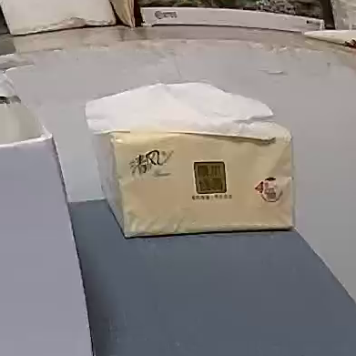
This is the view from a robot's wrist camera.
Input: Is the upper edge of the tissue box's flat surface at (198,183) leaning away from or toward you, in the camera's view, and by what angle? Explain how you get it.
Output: Normal (right, down, forward): [0.27, 0.30, -0.91]
Result: toward me by 19°
